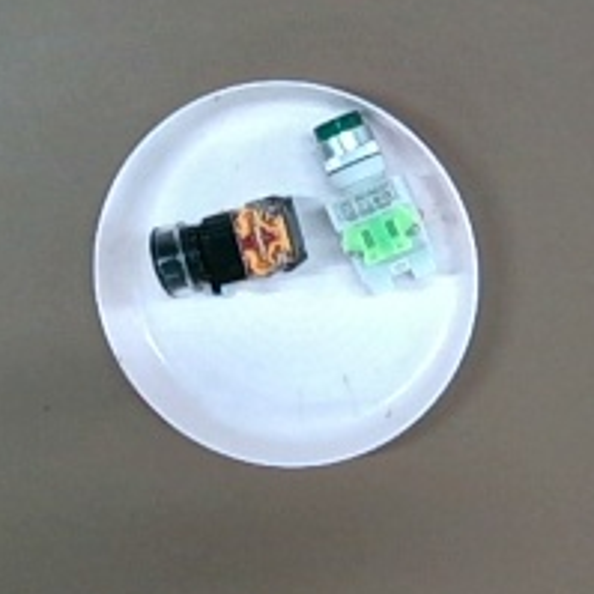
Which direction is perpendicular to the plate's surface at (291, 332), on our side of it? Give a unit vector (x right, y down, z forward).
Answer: (-0.20, 0.15, -0.97)
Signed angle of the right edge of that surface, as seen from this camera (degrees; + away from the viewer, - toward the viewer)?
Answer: -12
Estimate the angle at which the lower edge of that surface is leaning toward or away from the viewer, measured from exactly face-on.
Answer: Away by 10°
